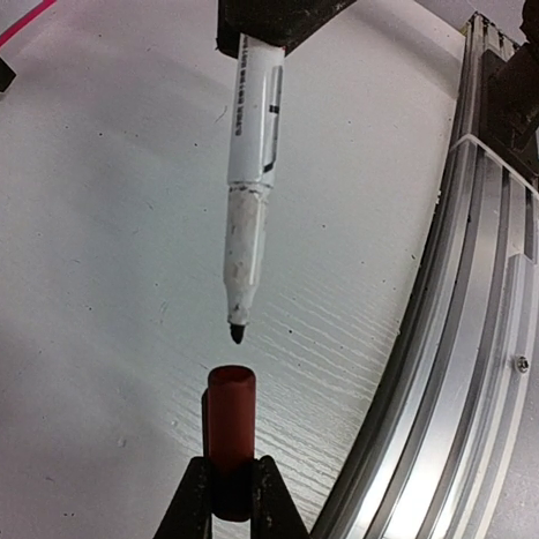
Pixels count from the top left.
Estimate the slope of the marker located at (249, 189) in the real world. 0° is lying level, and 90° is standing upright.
29°

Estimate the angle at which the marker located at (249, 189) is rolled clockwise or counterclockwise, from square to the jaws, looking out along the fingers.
clockwise by 5°

